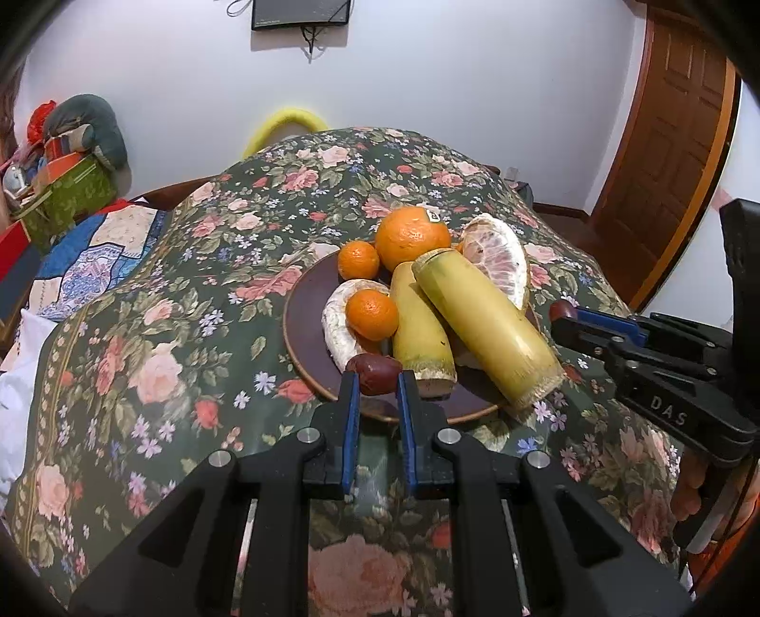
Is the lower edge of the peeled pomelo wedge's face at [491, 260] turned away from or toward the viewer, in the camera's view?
toward
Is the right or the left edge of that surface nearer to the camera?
right
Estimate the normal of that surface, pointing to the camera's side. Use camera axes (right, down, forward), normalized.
x=-0.58, y=-0.30, z=-0.76
